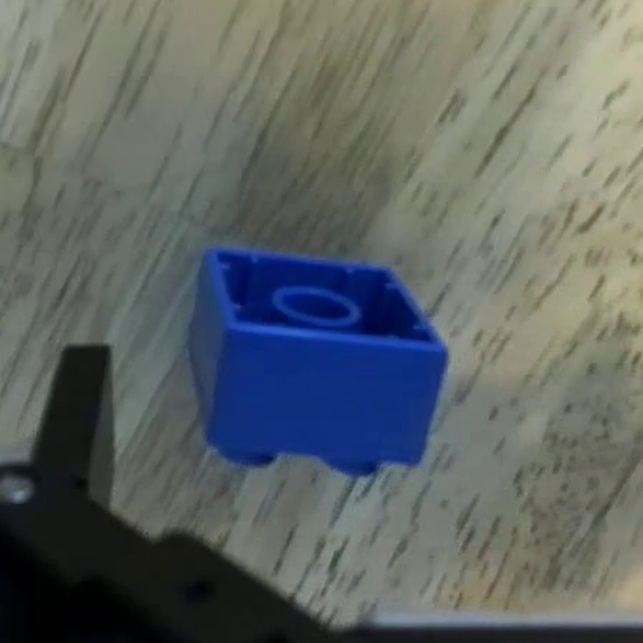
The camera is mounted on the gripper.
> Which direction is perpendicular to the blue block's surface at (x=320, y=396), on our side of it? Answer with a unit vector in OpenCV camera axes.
x=0.14, y=0.39, z=-0.91
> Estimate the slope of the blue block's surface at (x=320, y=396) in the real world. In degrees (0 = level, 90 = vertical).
3 deg
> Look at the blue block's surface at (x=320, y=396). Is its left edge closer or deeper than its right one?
closer
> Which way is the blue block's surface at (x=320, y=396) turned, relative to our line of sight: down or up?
down
